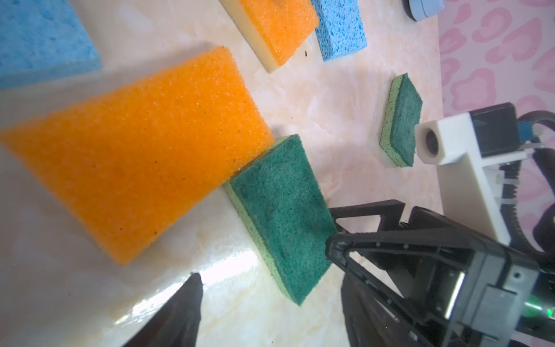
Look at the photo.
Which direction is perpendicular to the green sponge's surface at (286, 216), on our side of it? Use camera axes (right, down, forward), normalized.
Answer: [0.59, -0.02, -0.81]
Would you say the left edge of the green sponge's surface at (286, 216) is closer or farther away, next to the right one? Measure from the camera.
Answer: Closer.
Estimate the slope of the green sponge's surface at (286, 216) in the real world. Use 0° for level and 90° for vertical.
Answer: 1°.
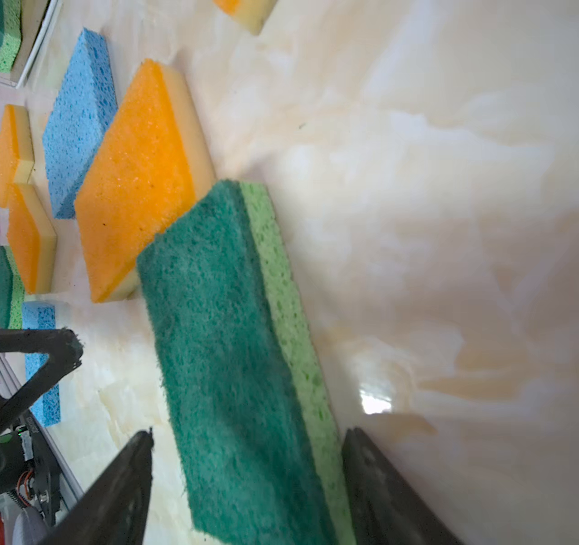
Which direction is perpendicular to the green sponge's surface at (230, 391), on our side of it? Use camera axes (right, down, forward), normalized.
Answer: [-0.58, 0.05, -0.82]
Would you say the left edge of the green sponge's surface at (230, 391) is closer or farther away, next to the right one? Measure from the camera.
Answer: Farther away.
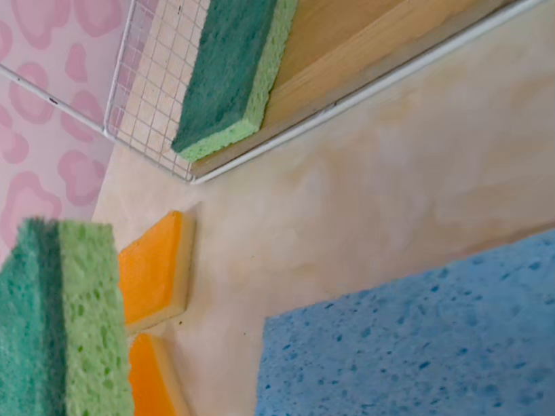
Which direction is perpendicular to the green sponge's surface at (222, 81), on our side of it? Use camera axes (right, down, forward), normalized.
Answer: [-0.67, -0.41, -0.62]
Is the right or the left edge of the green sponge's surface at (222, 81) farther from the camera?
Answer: Left.
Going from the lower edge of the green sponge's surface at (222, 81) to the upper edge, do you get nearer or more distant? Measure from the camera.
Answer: More distant.
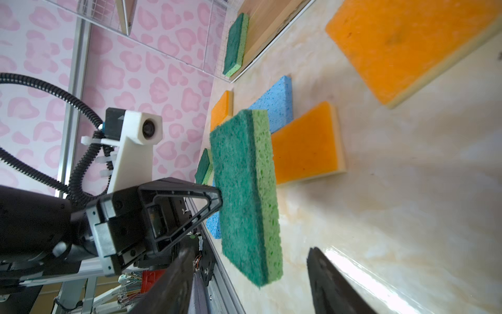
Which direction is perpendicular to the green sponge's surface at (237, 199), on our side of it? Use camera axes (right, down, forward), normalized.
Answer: [-0.82, 0.05, -0.57]
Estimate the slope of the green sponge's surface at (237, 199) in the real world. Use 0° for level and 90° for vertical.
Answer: 12°.
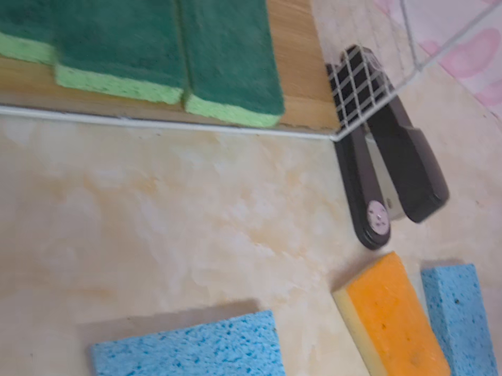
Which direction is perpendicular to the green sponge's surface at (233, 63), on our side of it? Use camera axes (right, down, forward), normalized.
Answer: [0.55, -0.41, -0.73]
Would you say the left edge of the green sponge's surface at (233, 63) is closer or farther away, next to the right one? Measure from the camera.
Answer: Closer.
